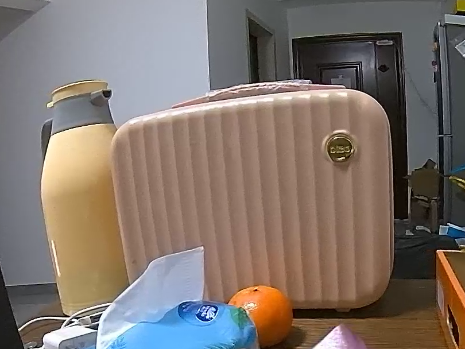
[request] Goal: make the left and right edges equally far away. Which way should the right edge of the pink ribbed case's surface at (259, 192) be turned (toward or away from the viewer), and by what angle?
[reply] Turn it away from the viewer by 15°
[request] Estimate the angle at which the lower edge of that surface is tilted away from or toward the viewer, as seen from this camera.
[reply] Away by 7°
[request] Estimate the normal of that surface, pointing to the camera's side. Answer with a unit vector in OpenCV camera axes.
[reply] x=-0.31, y=0.09, z=-0.95
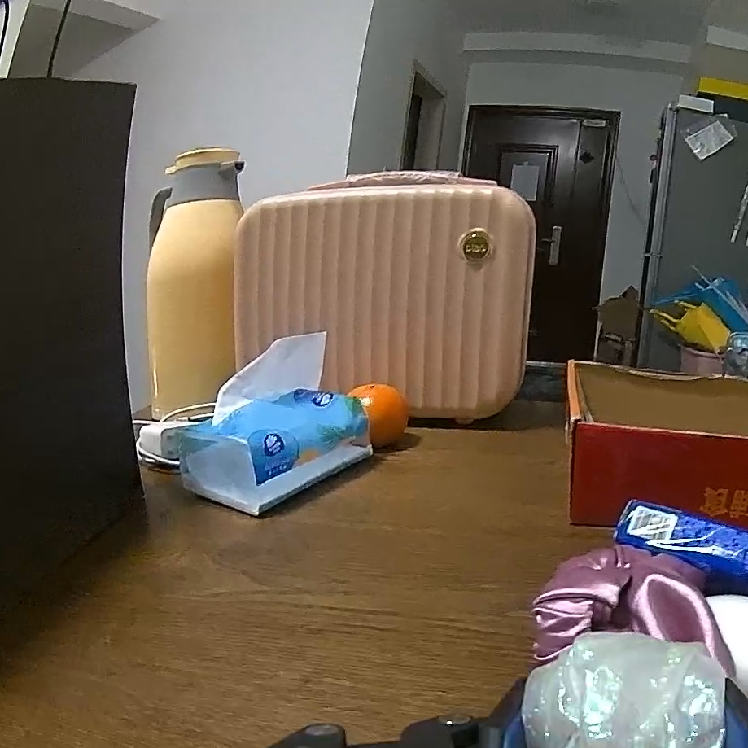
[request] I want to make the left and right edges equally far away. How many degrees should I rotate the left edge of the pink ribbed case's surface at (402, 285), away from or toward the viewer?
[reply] Turn it toward the viewer by 14°
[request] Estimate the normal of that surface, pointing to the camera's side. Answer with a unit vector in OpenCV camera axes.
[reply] x=-0.29, y=0.20, z=-0.94
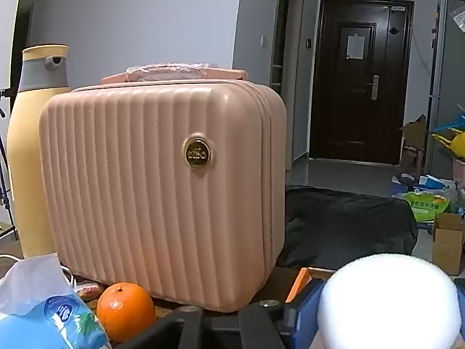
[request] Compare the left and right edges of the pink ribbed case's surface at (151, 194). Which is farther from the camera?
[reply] Left
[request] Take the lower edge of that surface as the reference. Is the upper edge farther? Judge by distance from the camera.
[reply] No
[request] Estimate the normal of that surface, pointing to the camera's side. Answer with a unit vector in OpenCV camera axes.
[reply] x=-0.39, y=0.23, z=-0.89
